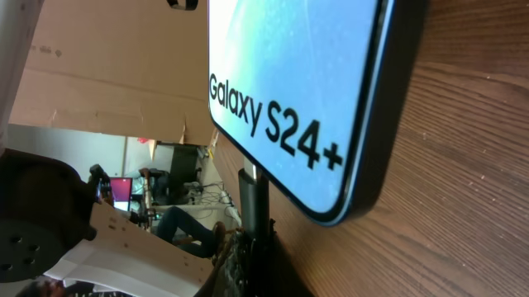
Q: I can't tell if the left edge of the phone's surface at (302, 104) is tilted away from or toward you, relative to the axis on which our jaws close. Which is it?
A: Away
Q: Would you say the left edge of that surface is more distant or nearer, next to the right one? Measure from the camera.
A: More distant
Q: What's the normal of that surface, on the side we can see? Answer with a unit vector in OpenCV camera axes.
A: x=-0.88, y=0.07, z=-0.48
